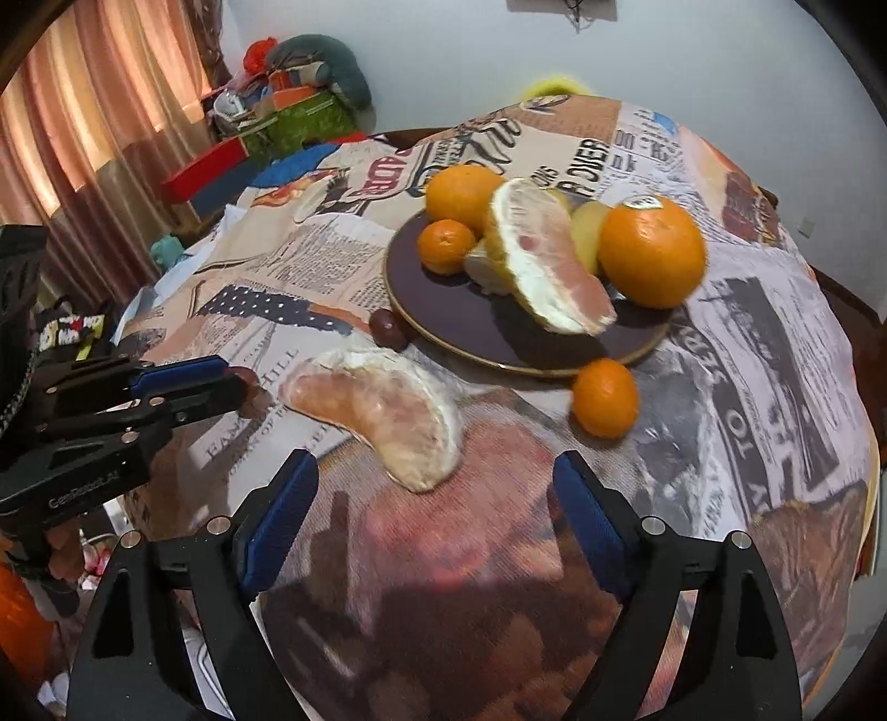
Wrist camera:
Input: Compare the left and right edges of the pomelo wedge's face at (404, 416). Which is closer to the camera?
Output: The right edge
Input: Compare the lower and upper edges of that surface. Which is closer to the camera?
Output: The lower edge
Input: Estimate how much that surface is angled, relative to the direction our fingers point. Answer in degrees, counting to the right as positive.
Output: -21
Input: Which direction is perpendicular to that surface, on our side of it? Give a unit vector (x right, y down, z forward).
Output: x=-0.27, y=-0.37, z=-0.89
